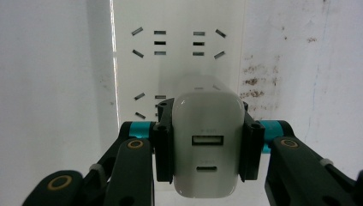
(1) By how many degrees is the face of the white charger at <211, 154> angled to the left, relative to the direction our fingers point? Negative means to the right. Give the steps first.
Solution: Normal (right, down, forward): x=0.02, y=0.26, z=-0.96
Fingers: x=-0.01, y=-0.31, z=0.95
Result: -1
